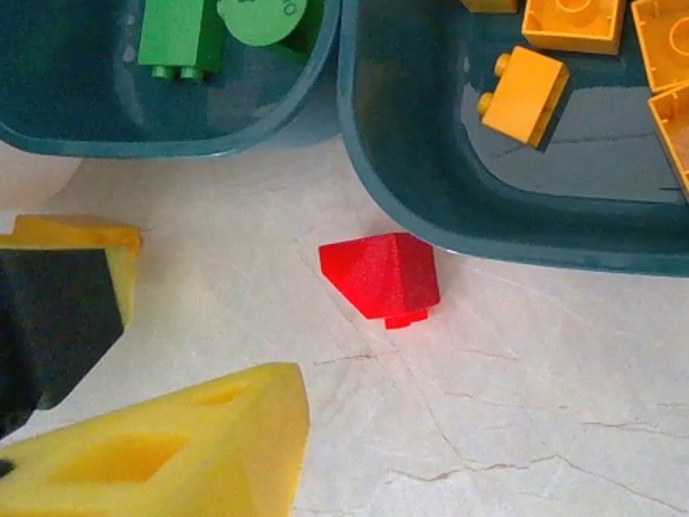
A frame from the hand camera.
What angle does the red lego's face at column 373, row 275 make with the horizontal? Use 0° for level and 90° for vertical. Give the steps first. Normal (right, down, forward): x=-0.50, y=0.07, z=-0.86
Up: x=-0.51, y=0.07, z=-0.86
Result: 1°
